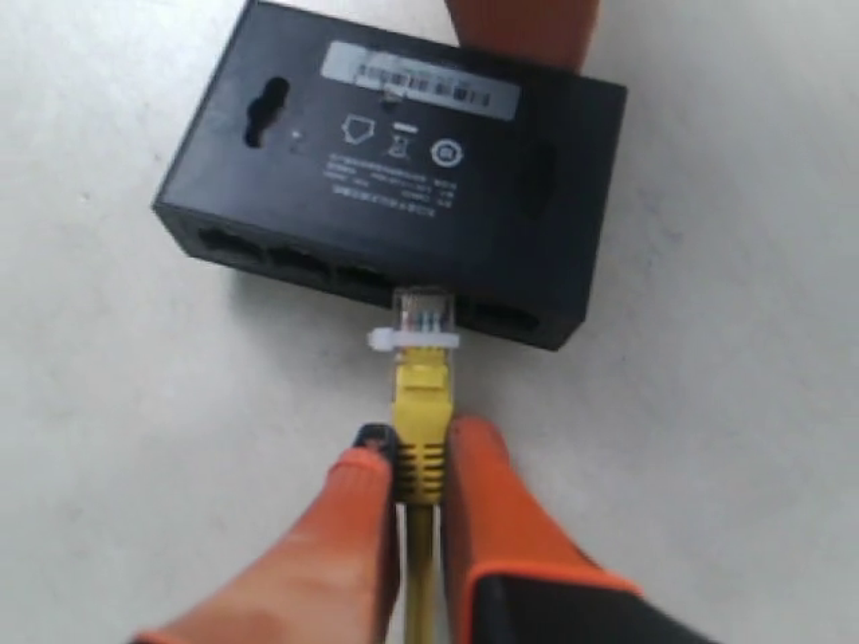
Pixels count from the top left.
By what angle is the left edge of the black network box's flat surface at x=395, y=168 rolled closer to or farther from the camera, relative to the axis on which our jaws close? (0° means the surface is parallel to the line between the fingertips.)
2° farther.
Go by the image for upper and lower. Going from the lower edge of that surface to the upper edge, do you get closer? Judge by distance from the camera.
No.
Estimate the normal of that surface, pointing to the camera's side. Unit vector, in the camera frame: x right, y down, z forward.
x=-0.01, y=-0.13, z=-0.99
